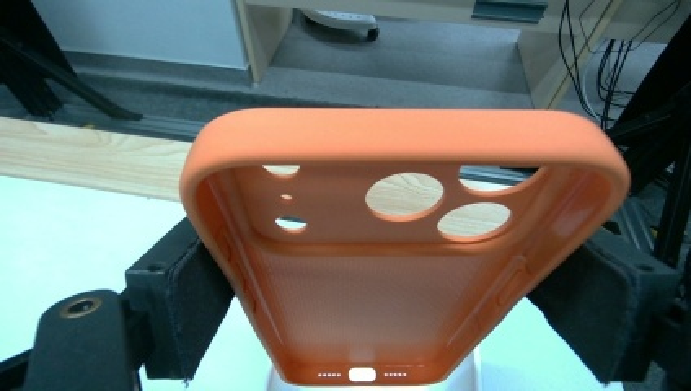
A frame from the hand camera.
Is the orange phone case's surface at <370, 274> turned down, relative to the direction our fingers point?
yes
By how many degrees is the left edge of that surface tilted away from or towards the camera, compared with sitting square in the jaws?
1° away from the camera
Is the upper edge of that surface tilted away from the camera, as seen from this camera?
no
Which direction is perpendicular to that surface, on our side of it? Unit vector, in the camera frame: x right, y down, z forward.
[-0.02, 0.73, -0.68]
